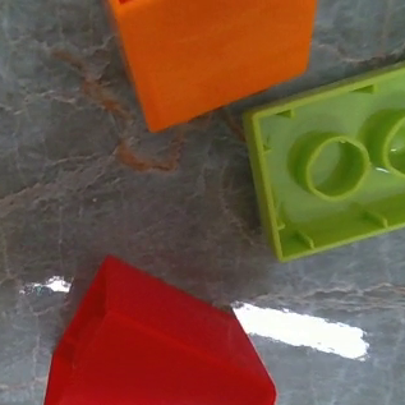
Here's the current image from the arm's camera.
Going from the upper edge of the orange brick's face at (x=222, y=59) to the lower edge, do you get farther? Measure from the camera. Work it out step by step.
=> Normal (right, down, forward): x=0.36, y=0.80, z=-0.48
Result: Yes.
